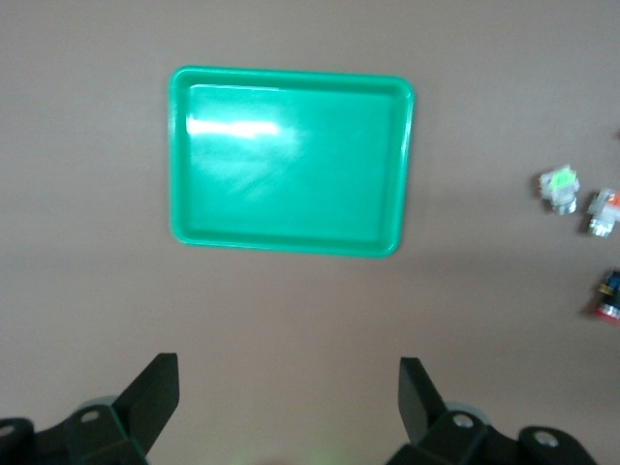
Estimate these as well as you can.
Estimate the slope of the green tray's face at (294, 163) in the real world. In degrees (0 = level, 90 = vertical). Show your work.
Normal (right, down, forward): x=-0.03, y=0.20, z=-0.98
Up: x=-0.03, y=0.19, z=-0.98
Result: 1 degree.
